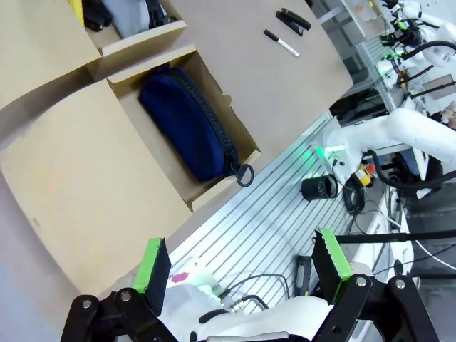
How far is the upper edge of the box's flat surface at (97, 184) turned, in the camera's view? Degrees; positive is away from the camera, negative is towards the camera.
6

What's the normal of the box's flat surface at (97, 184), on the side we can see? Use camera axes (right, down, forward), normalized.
x=0.52, y=-0.15, z=-0.84

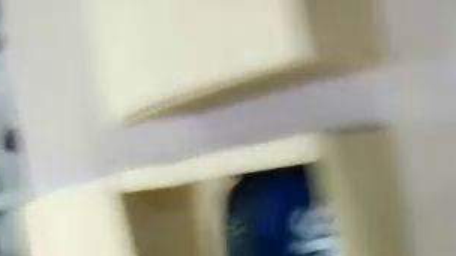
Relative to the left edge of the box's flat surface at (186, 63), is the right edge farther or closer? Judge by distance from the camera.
closer

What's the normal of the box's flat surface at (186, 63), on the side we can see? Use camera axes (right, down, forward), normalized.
x=-0.66, y=0.11, z=-0.74

